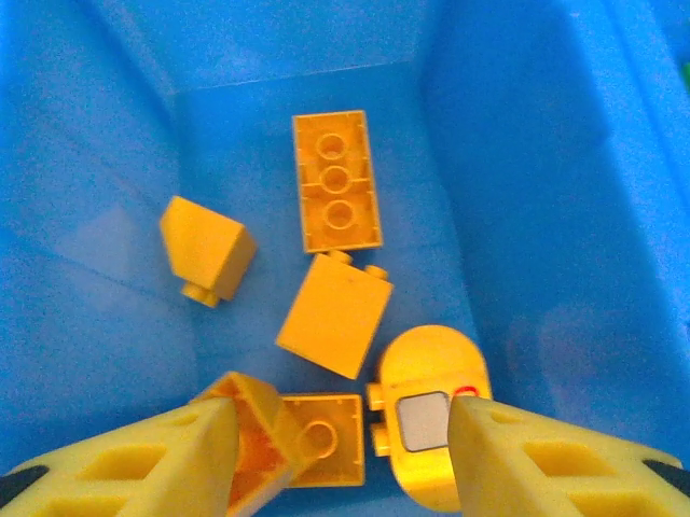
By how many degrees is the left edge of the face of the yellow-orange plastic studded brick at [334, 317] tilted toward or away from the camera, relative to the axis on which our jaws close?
Toward by 5 degrees
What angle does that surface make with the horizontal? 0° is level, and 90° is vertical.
5 degrees
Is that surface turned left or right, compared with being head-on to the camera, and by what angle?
Right by 4 degrees
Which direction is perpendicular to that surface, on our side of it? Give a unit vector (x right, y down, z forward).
x=0.09, y=-0.25, z=-0.96
